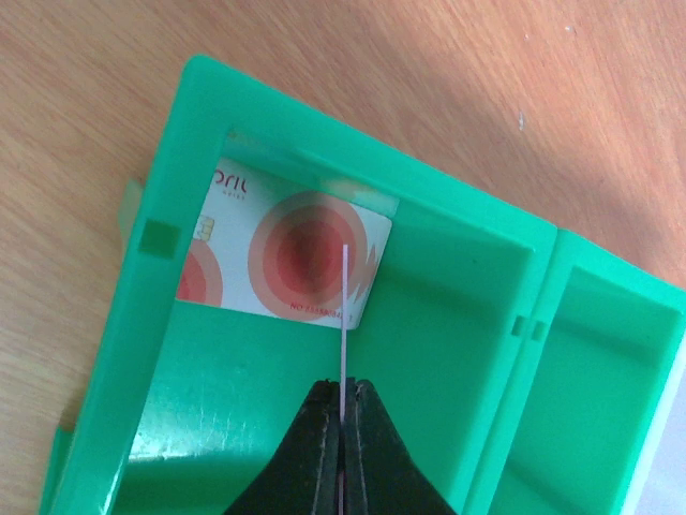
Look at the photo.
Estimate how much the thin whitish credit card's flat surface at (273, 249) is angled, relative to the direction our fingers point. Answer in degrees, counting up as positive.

12

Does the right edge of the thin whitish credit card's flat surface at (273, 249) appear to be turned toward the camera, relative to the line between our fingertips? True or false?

false

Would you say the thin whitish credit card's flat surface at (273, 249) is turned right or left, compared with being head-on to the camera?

right

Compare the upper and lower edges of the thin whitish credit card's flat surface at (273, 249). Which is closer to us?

the upper edge

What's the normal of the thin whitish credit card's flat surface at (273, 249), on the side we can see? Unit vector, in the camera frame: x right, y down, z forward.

(0.49, 0.22, -0.85)

